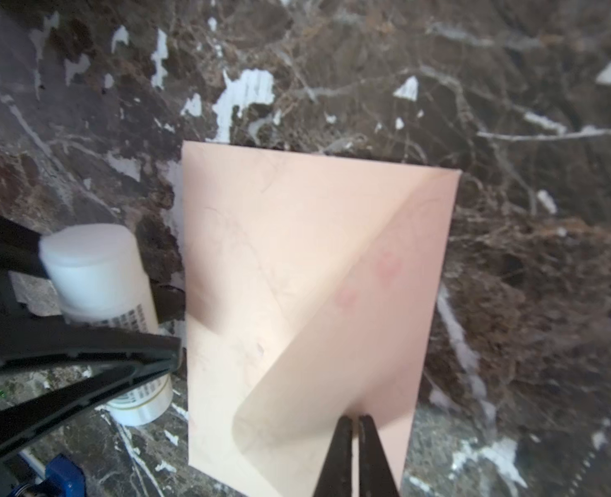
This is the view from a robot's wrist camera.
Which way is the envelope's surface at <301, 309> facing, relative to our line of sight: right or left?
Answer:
left
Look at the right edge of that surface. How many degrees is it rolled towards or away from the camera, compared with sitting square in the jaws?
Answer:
towards by 20°
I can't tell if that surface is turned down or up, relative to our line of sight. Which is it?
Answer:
down
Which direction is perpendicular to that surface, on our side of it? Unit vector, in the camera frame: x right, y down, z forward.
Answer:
(-0.49, 0.20, -0.85)
